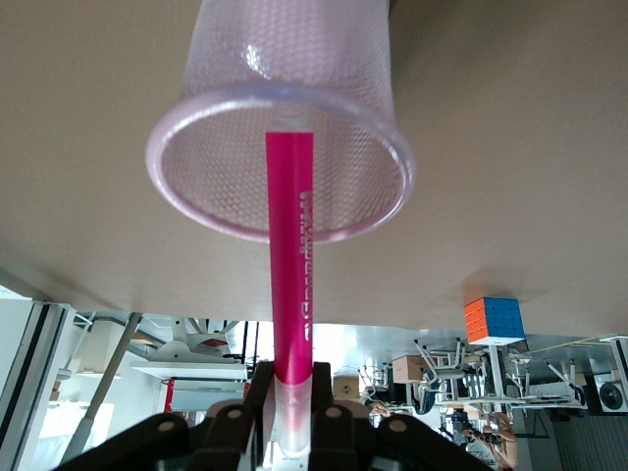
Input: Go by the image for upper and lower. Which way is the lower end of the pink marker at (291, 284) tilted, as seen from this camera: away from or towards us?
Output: Away from us
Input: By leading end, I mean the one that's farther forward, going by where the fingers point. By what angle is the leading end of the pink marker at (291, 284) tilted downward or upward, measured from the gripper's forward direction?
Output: Downward by 74°
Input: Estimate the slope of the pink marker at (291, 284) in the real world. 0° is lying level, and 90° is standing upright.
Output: 44°
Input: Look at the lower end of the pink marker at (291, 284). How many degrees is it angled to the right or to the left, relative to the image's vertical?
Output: To the right by 1°
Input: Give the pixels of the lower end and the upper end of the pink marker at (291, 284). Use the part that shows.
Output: (293, 455) and (290, 127)
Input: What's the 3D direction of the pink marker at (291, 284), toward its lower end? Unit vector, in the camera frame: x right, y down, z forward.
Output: x=-0.01, y=0.93, z=0.35
